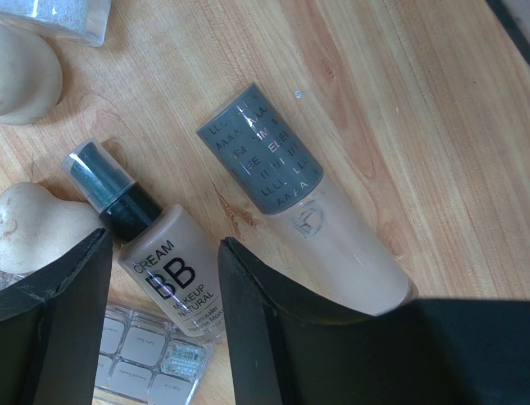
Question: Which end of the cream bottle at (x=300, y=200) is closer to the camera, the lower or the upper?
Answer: the upper end

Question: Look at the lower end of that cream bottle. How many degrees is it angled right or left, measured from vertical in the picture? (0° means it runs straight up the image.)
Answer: right by 38°

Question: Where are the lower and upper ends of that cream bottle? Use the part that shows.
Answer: (x=387, y=312) and (x=224, y=103)

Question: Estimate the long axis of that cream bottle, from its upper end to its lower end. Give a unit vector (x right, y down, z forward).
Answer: x=0.58, y=0.74, z=0.35

